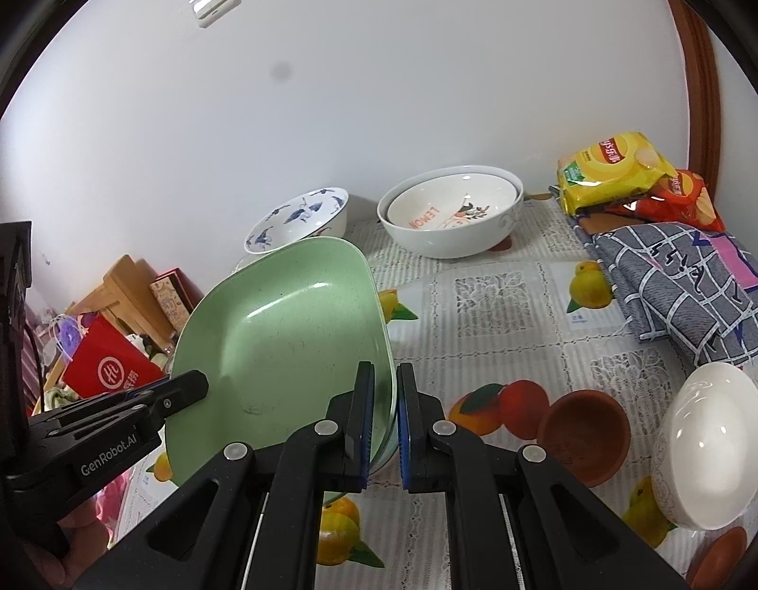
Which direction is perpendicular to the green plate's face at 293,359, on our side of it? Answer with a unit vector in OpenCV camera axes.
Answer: x=-0.32, y=-0.52, z=-0.79
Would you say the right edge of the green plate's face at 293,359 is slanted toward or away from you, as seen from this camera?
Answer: Toward
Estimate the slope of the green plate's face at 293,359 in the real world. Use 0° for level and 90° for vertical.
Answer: 14°
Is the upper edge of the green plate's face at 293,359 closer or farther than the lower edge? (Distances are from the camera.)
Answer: Farther
